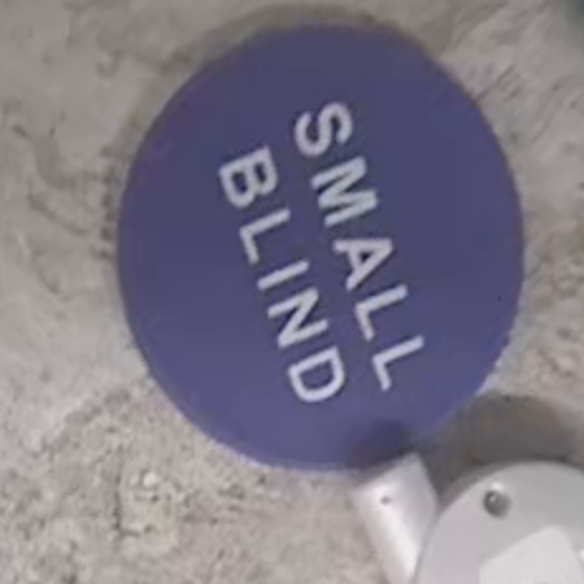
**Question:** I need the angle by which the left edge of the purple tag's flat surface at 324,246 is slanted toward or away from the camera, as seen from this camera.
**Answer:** 8 degrees toward.

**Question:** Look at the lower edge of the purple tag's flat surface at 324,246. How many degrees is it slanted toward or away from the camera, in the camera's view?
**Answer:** 2 degrees toward.

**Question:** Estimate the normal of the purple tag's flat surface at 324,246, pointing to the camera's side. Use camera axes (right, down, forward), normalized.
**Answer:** [0.13, -0.01, -0.99]

